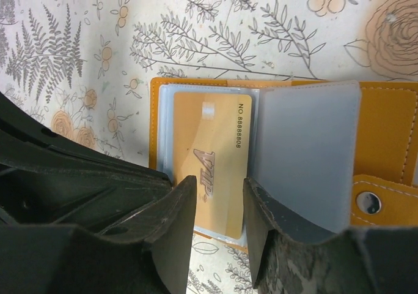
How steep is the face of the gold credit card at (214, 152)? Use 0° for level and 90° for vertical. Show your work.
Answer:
Normal (right, down, forward): [-0.56, 0.15, -0.82]
Up: [-0.54, 0.05, -0.84]
Result: 6 degrees.
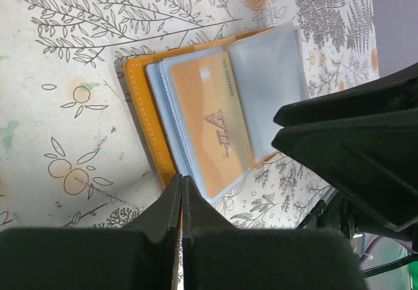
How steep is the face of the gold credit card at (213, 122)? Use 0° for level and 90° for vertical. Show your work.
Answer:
Normal (right, down, forward): [0.74, 0.00, -0.68]
Up: [0.71, -0.01, -0.70]
Result: 2 degrees.
